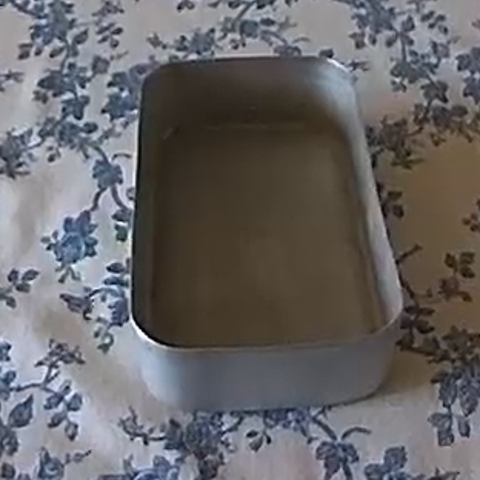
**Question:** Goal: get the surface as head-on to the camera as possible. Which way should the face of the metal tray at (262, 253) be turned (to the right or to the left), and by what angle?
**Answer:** 0 degrees

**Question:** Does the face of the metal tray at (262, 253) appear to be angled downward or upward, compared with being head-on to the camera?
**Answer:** upward

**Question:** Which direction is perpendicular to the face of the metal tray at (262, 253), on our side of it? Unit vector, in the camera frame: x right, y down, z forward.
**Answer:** (-0.01, -0.65, -0.76)

